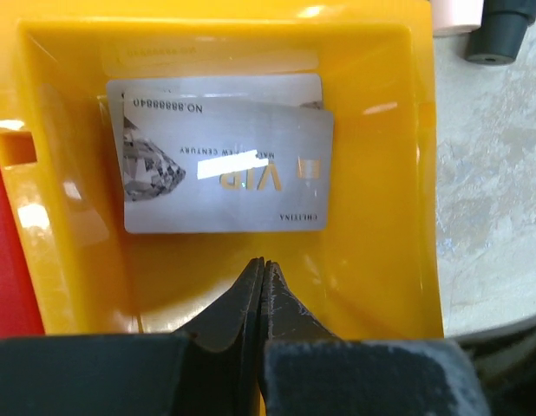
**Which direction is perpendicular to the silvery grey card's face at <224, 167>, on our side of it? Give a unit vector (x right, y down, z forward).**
(0.24, 0.15, -0.96)

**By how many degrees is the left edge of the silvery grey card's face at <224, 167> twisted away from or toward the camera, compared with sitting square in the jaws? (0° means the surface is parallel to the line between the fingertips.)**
toward by 15°

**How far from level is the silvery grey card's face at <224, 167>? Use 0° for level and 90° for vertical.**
4°

